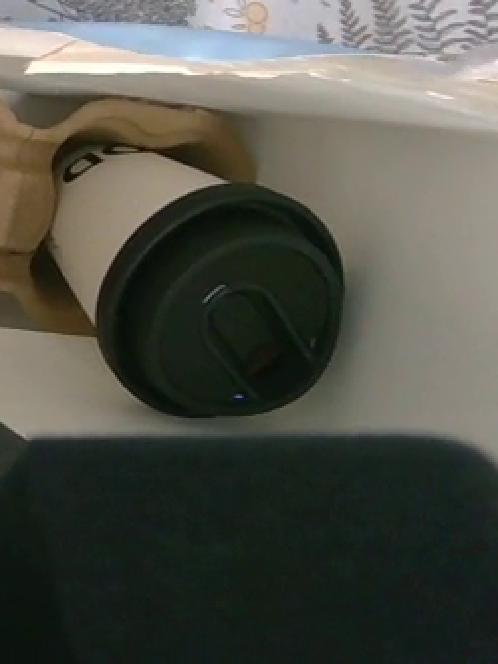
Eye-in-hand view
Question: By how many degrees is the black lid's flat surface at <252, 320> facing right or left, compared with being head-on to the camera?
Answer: right by 36°

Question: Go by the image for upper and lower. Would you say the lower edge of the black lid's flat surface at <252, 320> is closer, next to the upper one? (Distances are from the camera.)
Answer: nope

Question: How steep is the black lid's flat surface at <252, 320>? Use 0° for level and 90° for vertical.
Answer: 11°

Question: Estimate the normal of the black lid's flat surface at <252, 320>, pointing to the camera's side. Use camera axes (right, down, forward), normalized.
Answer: x=0.53, y=0.42, z=-0.74

